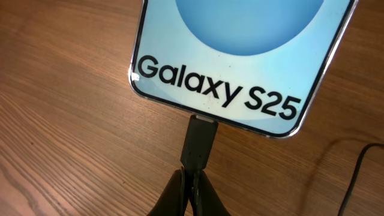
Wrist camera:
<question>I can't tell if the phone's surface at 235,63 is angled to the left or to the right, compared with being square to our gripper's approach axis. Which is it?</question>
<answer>Left.</answer>
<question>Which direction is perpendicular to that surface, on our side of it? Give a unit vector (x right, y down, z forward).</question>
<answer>[-0.18, 0.24, -0.95]</answer>
